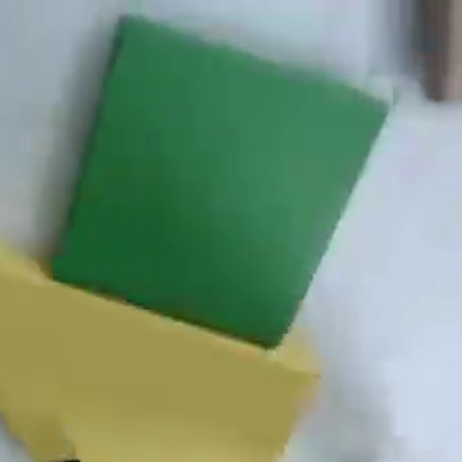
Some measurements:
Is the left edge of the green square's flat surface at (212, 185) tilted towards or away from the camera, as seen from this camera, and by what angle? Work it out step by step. Normal (right, down, forward): x=0.02, y=0.27, z=-0.96
Result: 0°
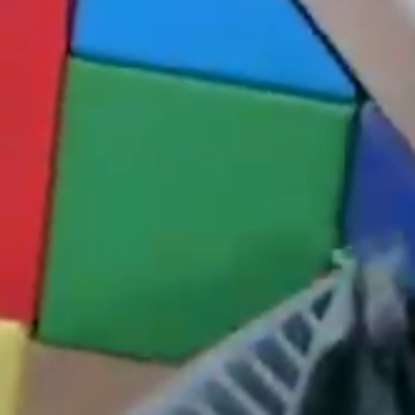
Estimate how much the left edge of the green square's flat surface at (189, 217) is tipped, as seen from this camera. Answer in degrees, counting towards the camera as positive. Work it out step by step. Normal (right, down, forward): x=-0.22, y=0.25, z=-0.94
Result: -14
